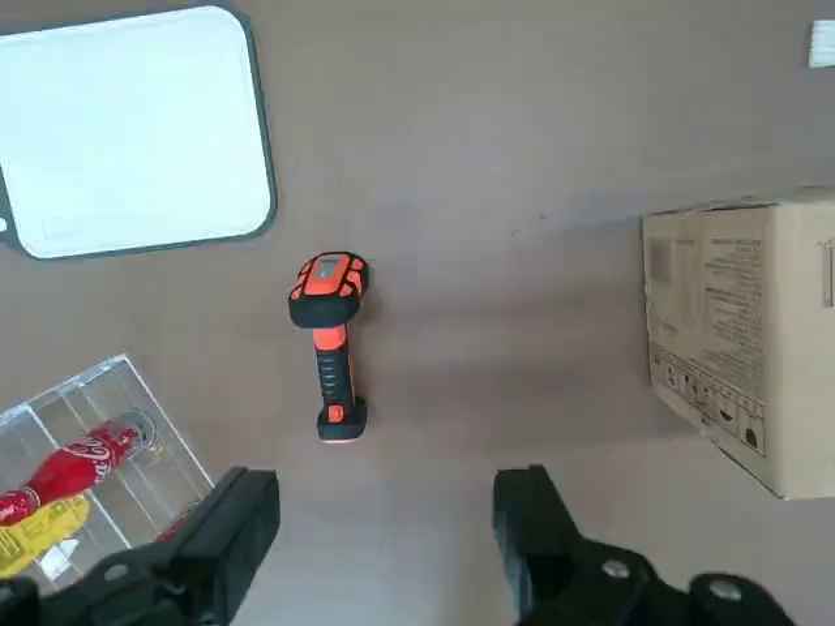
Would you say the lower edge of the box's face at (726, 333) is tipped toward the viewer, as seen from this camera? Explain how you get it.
Normal (right, down, forward): (-0.99, 0.11, 0.08)
Result: no
